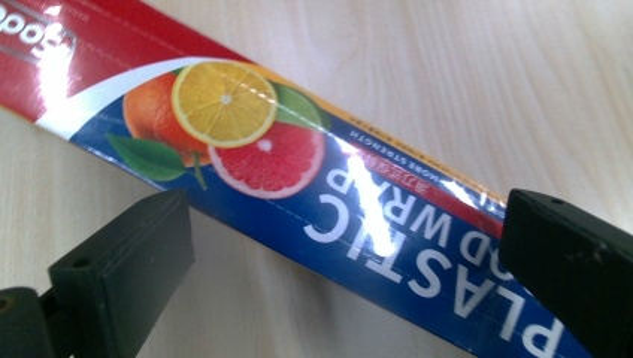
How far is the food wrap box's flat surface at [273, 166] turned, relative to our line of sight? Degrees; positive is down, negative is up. -11
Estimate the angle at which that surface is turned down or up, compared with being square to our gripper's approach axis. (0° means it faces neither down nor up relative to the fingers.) 26° up
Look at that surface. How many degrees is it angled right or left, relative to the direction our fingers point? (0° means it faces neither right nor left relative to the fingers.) 7° right
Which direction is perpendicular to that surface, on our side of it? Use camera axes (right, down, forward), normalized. [0.11, -0.15, -0.98]
